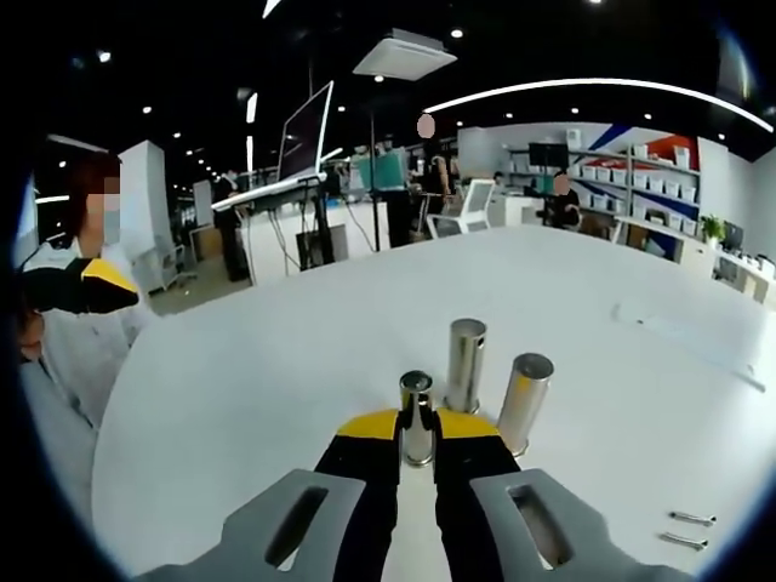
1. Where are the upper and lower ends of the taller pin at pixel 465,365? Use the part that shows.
469,318 and 458,412
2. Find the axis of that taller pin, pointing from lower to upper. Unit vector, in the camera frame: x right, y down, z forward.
(-0.06, -0.93, -0.37)
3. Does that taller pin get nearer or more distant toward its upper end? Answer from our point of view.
nearer
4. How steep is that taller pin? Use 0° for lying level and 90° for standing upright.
88°
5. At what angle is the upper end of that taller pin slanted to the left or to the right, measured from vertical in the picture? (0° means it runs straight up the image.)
7° to the right
